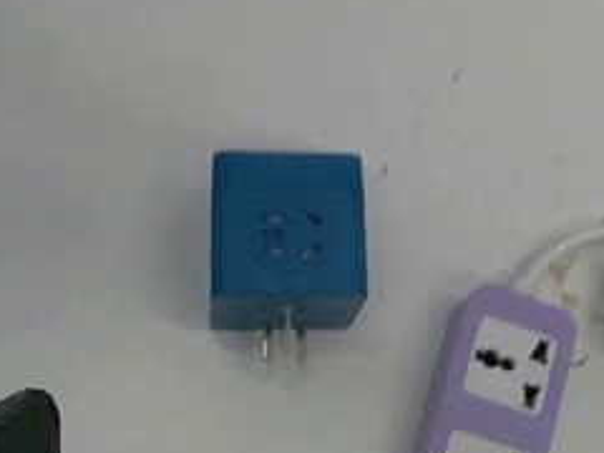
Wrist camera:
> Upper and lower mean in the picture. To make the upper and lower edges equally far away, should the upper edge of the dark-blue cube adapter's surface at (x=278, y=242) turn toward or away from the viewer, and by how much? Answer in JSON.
{"turn": "toward", "degrees": 12}
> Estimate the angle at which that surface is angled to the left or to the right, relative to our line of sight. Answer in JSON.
{"direction": "right", "degrees": 3}
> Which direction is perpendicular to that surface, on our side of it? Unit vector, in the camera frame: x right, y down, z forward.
(0.08, -0.22, -0.97)
